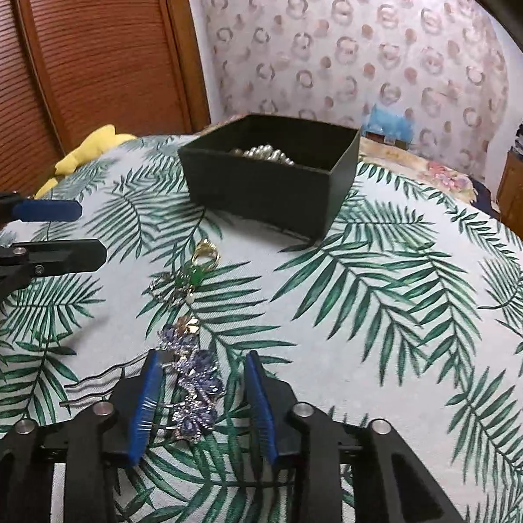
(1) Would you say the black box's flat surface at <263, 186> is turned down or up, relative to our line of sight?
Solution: down
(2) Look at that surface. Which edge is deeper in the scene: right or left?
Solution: the left edge
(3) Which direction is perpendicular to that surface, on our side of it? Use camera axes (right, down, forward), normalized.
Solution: [-0.49, 0.64, -0.60]
